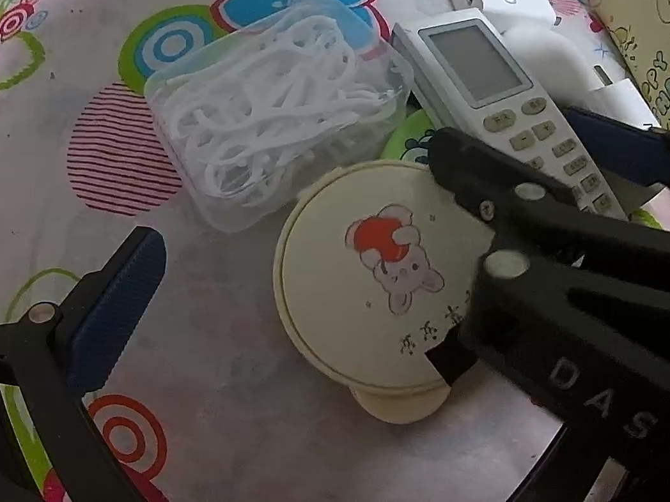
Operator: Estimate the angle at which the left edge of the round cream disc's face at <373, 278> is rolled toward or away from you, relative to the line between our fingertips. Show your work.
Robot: Normal (right, down, forward): [0.04, -0.27, -0.96]
Line between the fingertips: [1.00, 0.00, 0.04]
Result: 0°
